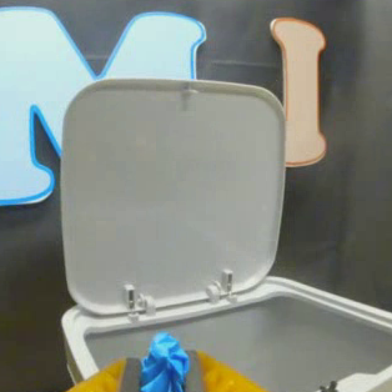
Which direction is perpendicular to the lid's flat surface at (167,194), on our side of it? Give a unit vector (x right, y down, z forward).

(0.50, 0.11, -0.86)

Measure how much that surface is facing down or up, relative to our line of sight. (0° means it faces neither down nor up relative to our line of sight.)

Down by 6 deg

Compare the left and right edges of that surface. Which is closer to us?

Left

